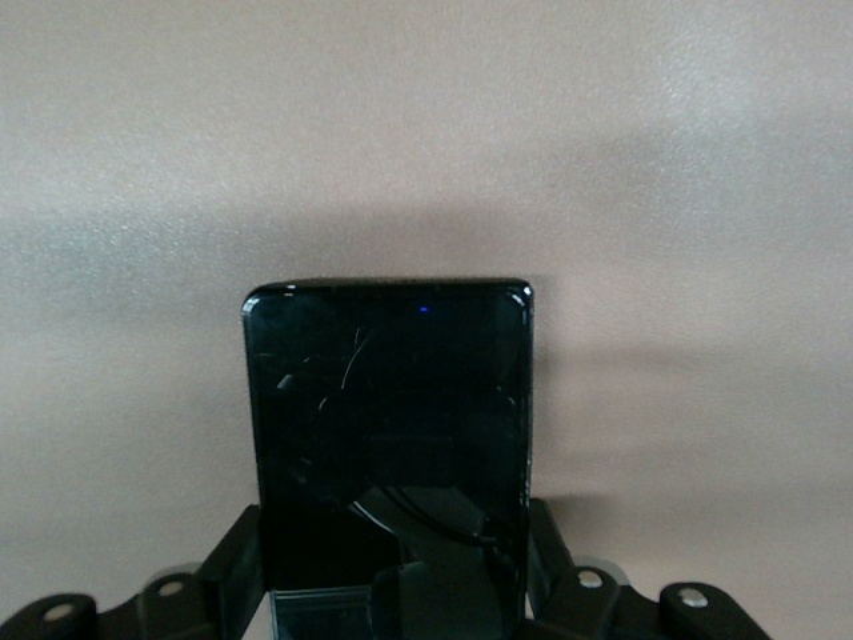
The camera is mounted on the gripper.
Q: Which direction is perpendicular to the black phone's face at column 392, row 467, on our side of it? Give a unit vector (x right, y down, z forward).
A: (-0.03, 0.15, -0.99)
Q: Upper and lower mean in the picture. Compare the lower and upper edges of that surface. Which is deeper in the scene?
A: The lower edge.
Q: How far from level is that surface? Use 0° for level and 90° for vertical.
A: 4°.
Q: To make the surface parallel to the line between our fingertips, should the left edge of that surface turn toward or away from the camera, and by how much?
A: Turn it toward the camera by 1°.
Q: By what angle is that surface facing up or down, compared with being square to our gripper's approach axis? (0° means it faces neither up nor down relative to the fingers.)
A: Down by 4°.
